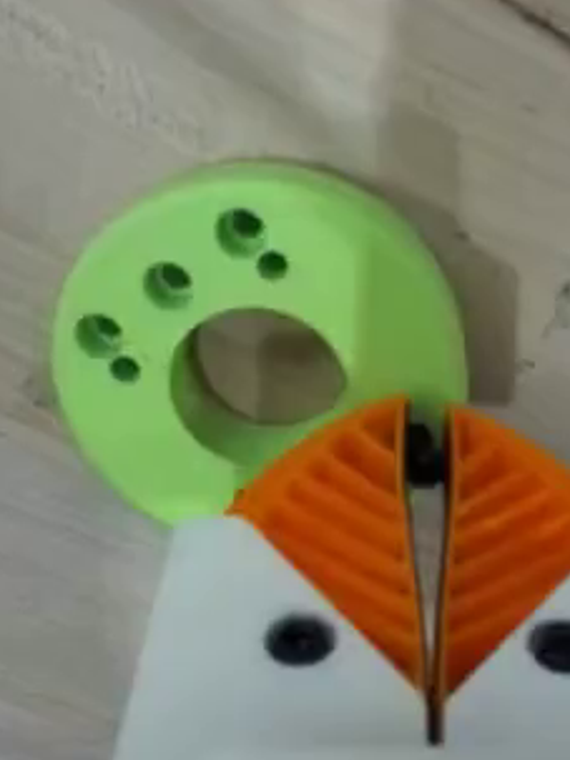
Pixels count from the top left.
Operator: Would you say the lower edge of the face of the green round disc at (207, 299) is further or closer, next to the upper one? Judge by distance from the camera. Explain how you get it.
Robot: Normal (right, down, forward): x=-0.13, y=0.41, z=-0.90
Result: Further
